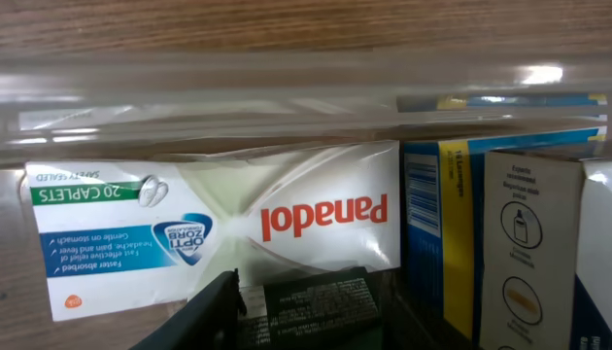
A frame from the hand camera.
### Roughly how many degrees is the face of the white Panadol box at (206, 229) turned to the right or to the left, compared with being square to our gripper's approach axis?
14 deg to the right

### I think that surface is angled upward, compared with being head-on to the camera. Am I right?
no

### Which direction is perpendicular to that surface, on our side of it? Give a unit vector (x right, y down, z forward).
x=0.21, y=0.11, z=-0.97

